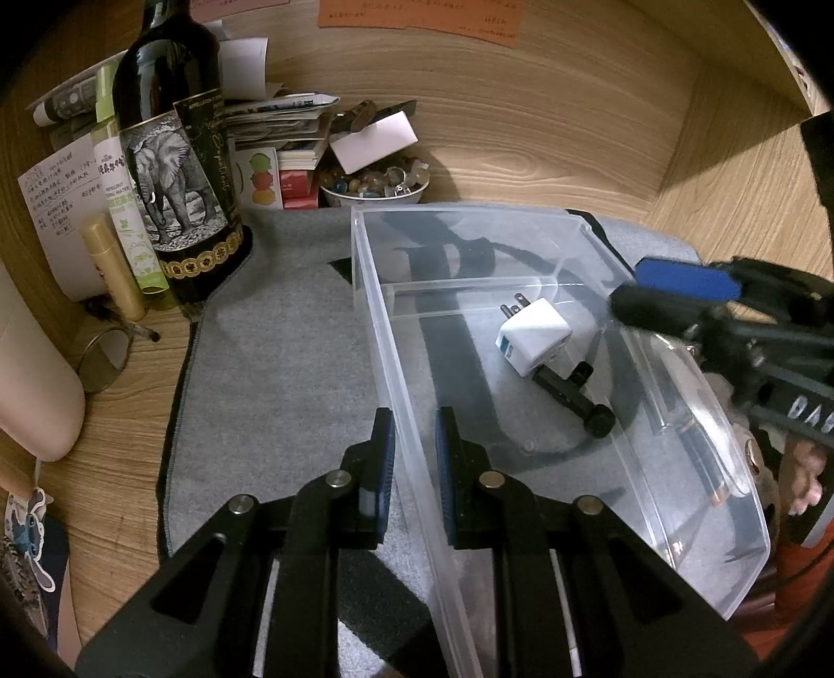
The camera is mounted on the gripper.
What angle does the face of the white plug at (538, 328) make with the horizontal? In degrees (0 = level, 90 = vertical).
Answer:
23°
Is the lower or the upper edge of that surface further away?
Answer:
The upper edge
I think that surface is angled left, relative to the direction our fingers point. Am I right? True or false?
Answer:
True
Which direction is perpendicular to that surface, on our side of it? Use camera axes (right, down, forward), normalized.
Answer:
[-0.15, -0.37, -0.92]
